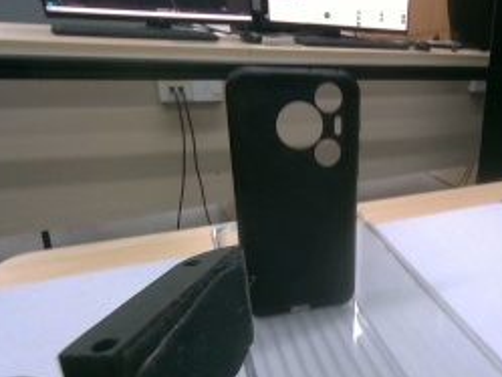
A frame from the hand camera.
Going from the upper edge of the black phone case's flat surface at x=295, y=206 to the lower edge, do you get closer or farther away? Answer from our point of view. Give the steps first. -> Normal (right, down, forward): (0.04, 0.32, -0.95)
Result: farther away
